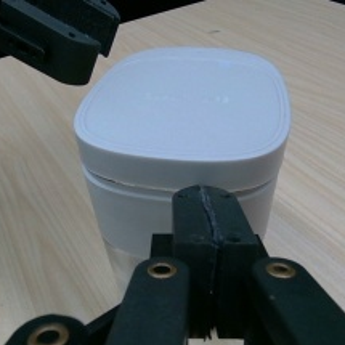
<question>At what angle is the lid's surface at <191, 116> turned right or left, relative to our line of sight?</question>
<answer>Left by 2 degrees</answer>
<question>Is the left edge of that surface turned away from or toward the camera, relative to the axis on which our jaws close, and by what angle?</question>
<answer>Away from the camera by 4 degrees</answer>
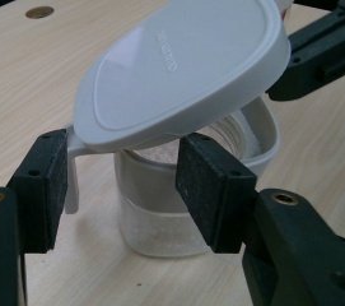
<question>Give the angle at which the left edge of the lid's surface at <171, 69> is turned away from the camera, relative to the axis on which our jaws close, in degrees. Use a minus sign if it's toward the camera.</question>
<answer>32</answer>
